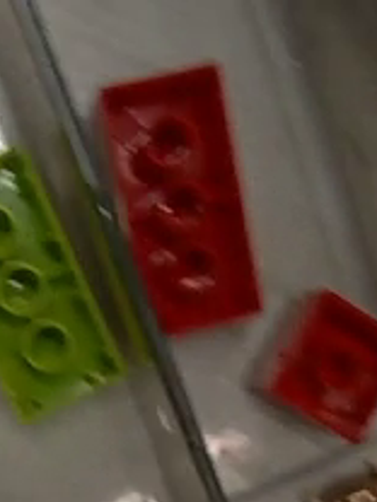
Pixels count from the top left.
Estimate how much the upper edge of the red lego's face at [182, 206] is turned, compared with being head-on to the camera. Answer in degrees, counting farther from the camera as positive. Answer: 7
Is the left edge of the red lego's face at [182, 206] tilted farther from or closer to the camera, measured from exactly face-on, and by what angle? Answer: 14 deg closer.
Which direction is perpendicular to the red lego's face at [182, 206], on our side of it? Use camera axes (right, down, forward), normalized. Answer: (0.24, -0.08, -0.97)
